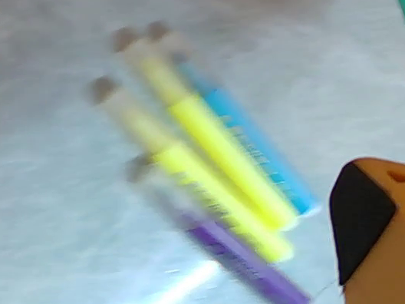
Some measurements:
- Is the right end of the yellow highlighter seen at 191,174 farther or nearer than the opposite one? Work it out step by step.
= Ends: right 287,259; left 96,80
Axis, left to right (right, down, forward): (0.69, 0.68, 0.26)
Result: Farther
